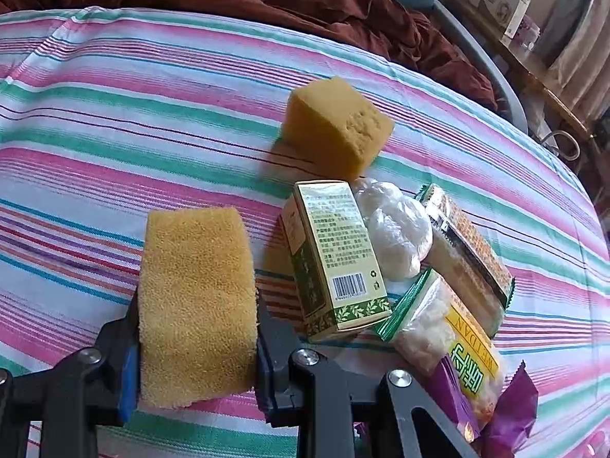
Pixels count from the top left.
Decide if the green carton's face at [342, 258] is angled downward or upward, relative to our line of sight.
Up
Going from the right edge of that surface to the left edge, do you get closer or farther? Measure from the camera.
Closer
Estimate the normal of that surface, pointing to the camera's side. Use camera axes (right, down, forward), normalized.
x=0.33, y=-0.47, z=-0.82
